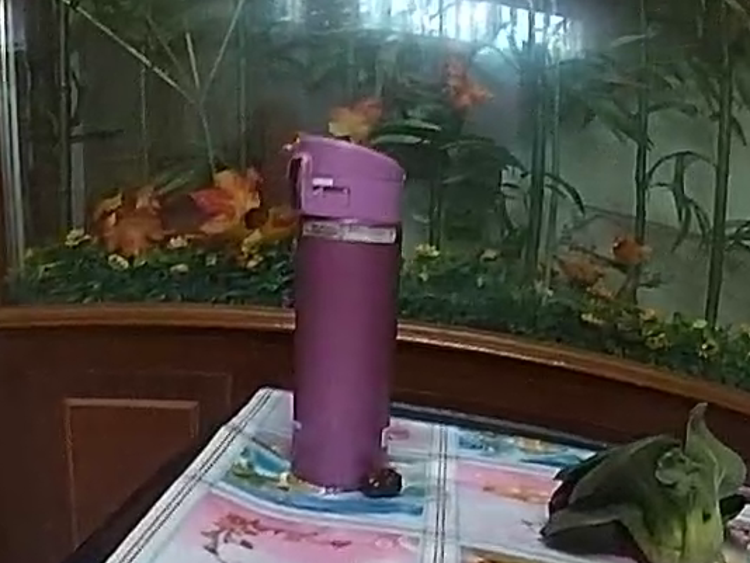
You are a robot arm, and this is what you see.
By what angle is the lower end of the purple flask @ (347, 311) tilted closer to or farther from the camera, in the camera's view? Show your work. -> Ends: lower (340, 489); upper (348, 137)
Axis, upper to lower (right, down, forward): x=-0.06, y=0.99, z=0.10
Result: 9 degrees farther
